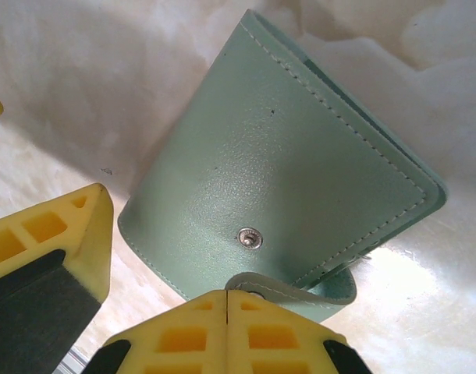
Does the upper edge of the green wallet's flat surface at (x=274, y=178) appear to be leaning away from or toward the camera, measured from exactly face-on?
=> Toward the camera.
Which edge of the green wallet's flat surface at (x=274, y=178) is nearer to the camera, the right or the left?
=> The right edge.
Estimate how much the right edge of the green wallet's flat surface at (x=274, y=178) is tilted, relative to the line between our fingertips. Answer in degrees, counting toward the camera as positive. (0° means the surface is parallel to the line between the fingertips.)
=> 23
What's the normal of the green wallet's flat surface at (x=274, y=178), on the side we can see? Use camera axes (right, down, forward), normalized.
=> [-0.35, 0.33, -0.88]
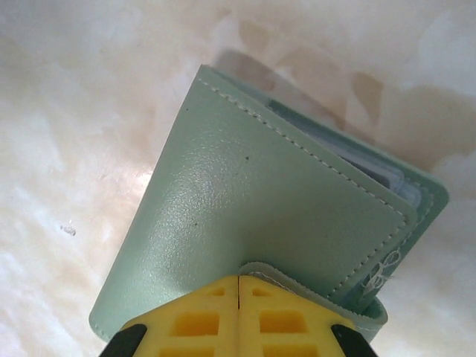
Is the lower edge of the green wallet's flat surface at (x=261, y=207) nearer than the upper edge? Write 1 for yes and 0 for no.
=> 0
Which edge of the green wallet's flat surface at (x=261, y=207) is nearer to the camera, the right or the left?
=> The right edge.
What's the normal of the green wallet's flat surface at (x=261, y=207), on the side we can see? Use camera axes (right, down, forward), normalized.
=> [-0.22, 0.21, -0.95]
